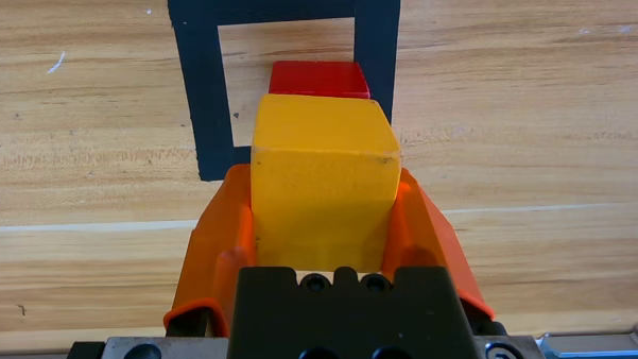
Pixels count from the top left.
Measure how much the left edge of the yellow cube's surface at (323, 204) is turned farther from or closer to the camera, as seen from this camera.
Closer by 5 degrees

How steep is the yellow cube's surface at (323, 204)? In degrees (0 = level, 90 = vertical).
3 degrees

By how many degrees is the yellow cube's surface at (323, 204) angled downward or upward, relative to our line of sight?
Down by 33 degrees

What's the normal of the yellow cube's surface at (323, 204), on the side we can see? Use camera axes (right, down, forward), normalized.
x=0.06, y=0.49, z=-0.87

